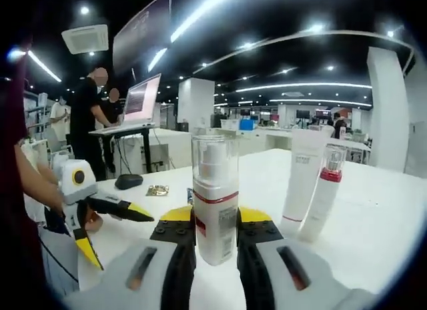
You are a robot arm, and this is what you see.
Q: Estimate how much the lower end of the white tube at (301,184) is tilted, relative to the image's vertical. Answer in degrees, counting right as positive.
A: -14
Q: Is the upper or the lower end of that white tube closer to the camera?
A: upper
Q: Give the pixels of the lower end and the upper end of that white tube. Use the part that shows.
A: (284,235) and (310,130)
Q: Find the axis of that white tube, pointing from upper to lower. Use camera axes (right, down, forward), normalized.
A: x=-0.07, y=0.98, z=0.20
